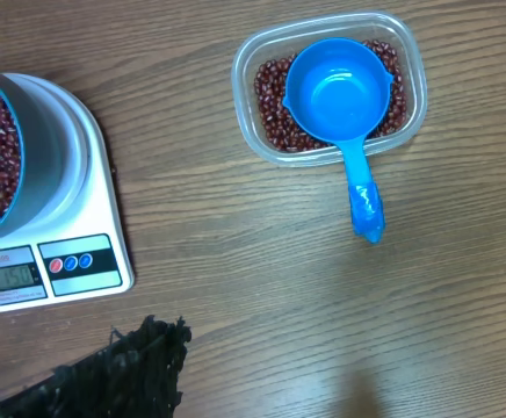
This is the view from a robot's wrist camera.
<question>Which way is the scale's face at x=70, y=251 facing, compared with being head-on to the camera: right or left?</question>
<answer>Left.</answer>
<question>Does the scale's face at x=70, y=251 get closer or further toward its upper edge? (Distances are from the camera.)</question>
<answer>Closer.</answer>
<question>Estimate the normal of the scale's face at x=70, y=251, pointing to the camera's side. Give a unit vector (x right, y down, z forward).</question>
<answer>(-0.22, 0.16, -0.96)</answer>
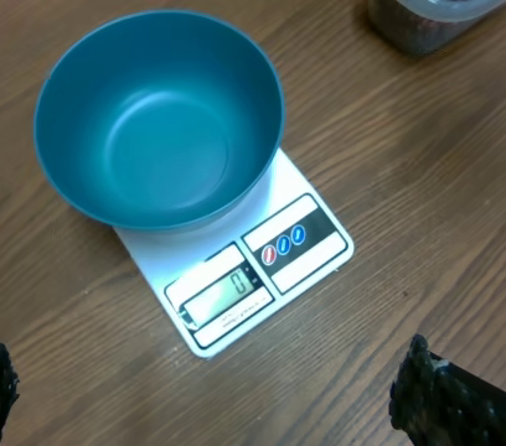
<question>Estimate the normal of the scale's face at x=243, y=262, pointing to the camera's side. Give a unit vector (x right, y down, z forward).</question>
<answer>(0.10, -0.23, -0.97)</answer>
